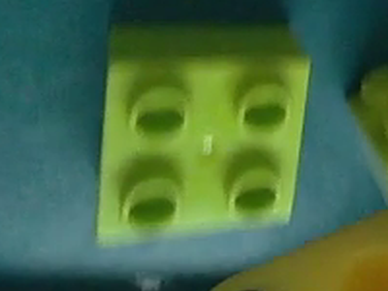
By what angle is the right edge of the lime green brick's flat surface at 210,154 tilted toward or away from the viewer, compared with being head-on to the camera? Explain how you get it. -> Normal (right, down, forward): x=0.04, y=0.38, z=-0.93
Result: Away by 4°.
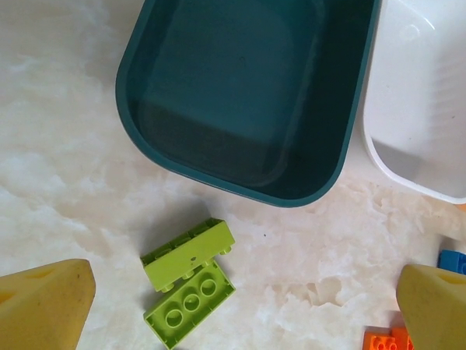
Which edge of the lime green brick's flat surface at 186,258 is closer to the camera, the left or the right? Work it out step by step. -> Normal (right, down, forward): x=0.35, y=-0.06, z=-0.93
Result: Left.
